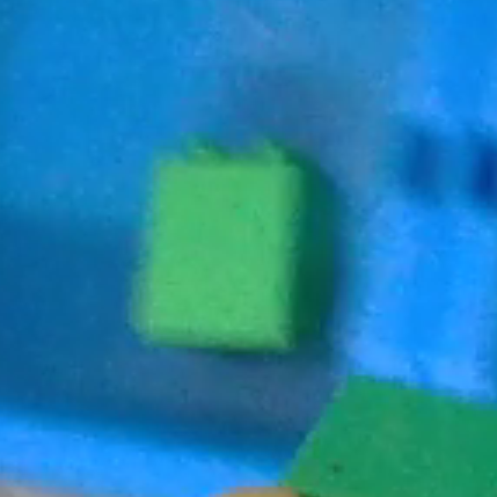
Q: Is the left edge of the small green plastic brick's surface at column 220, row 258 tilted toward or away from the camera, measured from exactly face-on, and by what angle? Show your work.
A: Normal (right, down, forward): x=-0.31, y=-0.18, z=-0.93
Result: away by 20°
